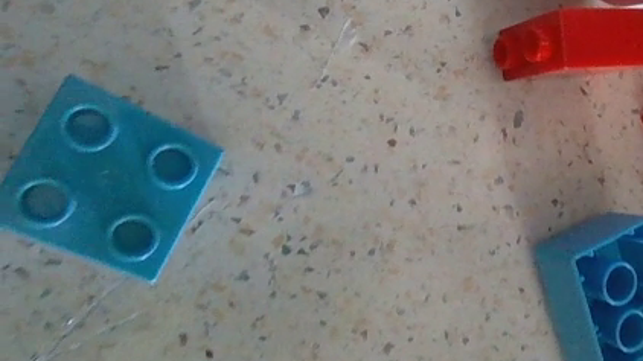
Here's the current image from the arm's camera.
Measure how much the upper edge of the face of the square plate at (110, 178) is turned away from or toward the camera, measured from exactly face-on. 0°
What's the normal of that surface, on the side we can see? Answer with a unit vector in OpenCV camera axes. (0.22, 0.01, -0.98)
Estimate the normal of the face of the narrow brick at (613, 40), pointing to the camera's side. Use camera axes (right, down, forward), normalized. (0.21, 0.08, -0.97)
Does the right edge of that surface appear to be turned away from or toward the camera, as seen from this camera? Away from the camera
